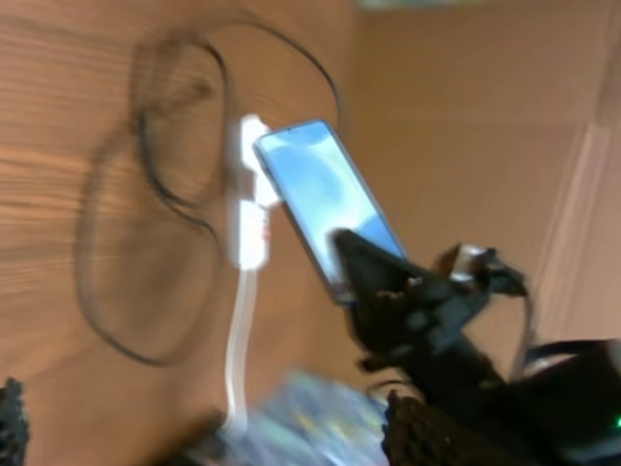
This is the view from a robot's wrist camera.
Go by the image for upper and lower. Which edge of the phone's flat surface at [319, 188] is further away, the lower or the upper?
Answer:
Upper
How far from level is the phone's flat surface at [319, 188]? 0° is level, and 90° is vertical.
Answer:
61°
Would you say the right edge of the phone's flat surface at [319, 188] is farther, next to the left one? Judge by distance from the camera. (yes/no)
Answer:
Yes
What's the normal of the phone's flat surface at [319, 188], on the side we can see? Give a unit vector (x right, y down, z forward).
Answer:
(0.29, -0.37, -0.88)
